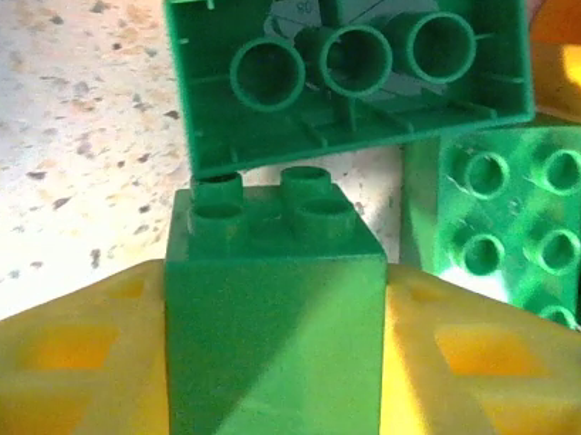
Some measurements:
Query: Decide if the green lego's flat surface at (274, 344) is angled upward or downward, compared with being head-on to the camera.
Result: downward
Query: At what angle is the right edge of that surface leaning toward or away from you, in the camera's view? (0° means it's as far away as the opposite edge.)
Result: away from me by 5°
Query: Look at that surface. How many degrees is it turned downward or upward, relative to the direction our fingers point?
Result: upward by 20°
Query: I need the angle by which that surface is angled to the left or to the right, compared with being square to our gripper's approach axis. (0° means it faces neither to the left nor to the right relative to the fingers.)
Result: to the right by 5°
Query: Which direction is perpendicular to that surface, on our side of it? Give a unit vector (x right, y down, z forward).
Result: x=0.10, y=0.33, z=-0.94
